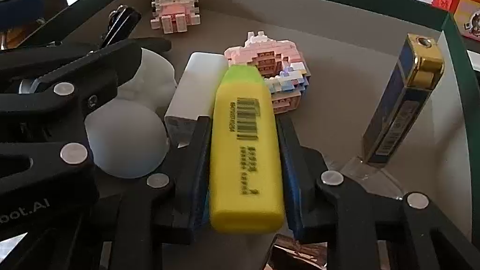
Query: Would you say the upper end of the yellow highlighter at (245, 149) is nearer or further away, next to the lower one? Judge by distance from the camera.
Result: Further away
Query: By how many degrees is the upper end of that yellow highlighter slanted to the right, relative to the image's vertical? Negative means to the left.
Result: -3
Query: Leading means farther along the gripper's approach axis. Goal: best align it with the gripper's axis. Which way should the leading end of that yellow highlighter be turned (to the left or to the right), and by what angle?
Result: Turn it 2° right
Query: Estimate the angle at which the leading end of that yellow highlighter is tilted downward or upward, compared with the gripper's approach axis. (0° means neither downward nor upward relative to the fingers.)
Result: 20° up
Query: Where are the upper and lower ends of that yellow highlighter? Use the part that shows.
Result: (240, 64) and (250, 233)
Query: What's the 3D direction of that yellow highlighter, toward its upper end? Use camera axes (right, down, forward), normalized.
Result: [-0.03, -0.78, 0.63]
